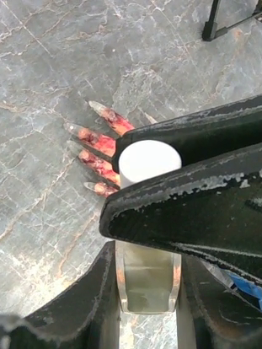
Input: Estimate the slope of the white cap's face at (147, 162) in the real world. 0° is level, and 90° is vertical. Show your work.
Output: Normal (right, down, forward): x=-0.18, y=-0.48, z=-0.86
Up: x=0.58, y=-0.11, z=-0.81
Result: 50°
